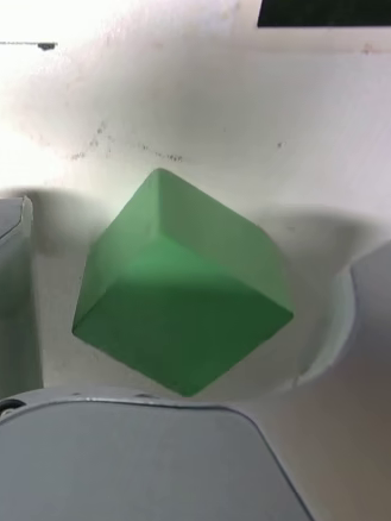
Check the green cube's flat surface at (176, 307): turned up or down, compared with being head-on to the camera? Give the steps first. Normal (right, down, forward): [0.11, 0.47, -0.87]
Result: down
